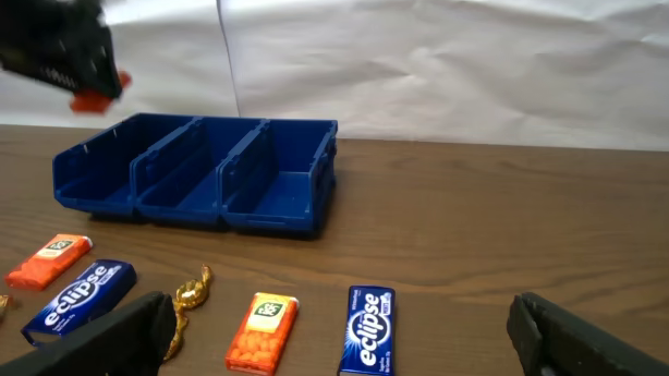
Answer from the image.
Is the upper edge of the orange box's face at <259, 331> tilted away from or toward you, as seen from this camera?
away
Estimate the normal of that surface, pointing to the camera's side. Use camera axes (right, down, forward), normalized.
x=-0.04, y=-0.85, z=-0.53
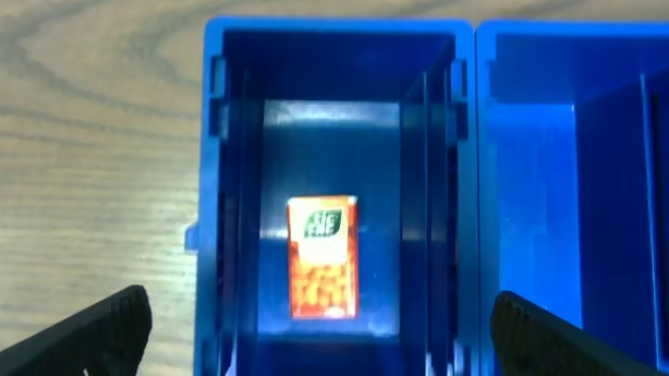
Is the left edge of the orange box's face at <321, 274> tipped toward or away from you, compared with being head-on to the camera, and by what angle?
away by 3°
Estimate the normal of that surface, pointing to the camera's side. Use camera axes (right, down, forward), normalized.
x=-0.02, y=0.01, z=-1.00
